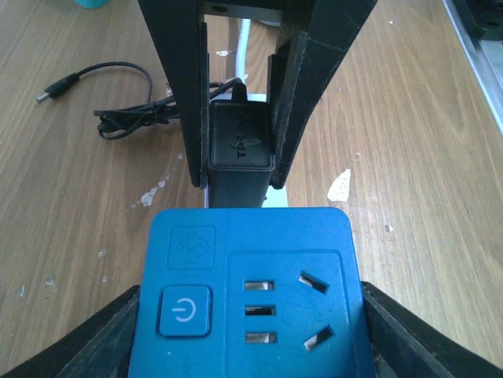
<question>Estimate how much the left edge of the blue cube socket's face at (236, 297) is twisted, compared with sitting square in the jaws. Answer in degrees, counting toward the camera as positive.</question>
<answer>1</answer>
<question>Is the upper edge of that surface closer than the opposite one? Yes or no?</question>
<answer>no</answer>
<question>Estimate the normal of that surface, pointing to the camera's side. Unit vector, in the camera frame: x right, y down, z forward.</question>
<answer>[0.01, -0.49, -0.87]</answer>
